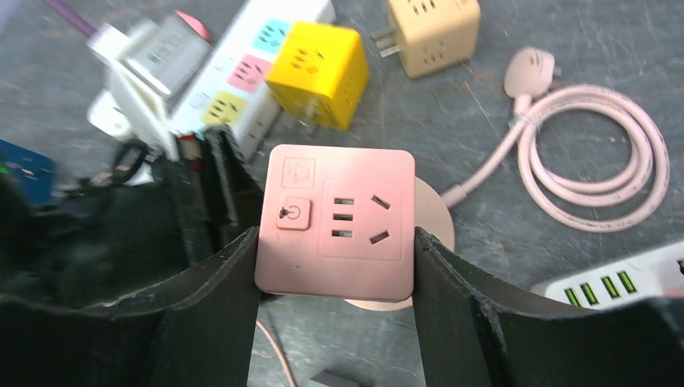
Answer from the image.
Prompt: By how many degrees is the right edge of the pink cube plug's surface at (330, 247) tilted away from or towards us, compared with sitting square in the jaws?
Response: towards by 3°

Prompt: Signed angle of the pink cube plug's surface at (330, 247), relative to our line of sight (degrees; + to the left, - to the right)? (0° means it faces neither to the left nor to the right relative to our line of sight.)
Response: 4

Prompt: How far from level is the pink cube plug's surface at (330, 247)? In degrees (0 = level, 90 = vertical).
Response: 11°

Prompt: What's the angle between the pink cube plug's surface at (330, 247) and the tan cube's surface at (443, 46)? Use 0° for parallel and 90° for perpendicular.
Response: 86°

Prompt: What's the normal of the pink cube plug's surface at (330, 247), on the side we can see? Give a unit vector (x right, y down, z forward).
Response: x=-0.04, y=-0.23, z=-0.97

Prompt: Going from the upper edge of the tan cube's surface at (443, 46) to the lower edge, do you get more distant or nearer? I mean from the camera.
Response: more distant

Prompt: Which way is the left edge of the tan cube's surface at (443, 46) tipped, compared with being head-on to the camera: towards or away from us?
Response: towards

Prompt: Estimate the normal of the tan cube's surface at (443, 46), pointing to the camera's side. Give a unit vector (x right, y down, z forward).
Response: x=0.22, y=0.93, z=-0.30

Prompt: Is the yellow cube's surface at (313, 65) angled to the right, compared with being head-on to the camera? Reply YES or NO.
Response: NO

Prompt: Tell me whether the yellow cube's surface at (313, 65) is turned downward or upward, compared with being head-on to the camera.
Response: up

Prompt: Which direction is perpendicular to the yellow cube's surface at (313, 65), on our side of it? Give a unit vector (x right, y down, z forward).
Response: x=-0.20, y=-0.27, z=-0.94

